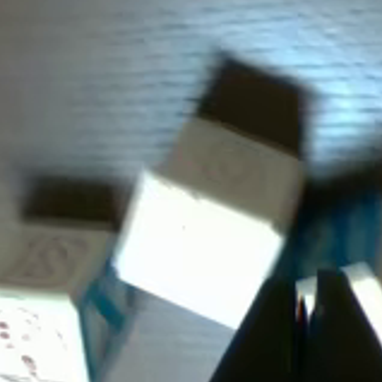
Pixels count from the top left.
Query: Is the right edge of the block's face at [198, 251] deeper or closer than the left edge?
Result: Closer
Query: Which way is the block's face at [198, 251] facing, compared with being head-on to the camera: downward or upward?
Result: Down
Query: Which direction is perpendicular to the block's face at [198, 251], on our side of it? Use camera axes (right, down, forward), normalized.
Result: x=-0.31, y=0.49, z=-0.81
